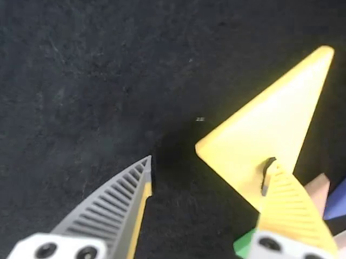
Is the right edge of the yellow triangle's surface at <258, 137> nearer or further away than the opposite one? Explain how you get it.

Normal (right, down, forward): x=0.09, y=0.47, z=-0.88
Result: further away

